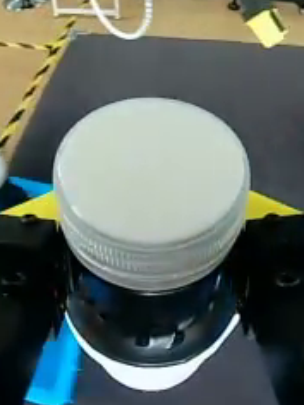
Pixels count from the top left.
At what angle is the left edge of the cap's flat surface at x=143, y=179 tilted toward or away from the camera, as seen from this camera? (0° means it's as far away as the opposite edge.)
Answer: away by 1 deg
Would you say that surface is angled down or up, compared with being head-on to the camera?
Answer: up
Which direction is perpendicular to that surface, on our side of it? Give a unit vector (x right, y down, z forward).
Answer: [-0.01, -0.41, -0.91]
